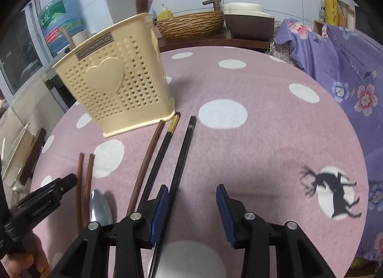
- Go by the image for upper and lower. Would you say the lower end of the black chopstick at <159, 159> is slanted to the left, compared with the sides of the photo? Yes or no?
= yes
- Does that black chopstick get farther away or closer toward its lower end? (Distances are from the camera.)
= closer
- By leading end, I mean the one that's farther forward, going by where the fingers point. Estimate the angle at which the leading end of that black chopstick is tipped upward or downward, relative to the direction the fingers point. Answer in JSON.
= {"direction": "up", "degrees": 42}
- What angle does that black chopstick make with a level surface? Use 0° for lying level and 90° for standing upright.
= 1°
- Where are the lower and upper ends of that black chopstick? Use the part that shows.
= <141, 207> and <179, 112>
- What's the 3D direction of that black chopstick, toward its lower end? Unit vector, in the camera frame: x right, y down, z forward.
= x=-0.24, y=0.77, z=-0.59
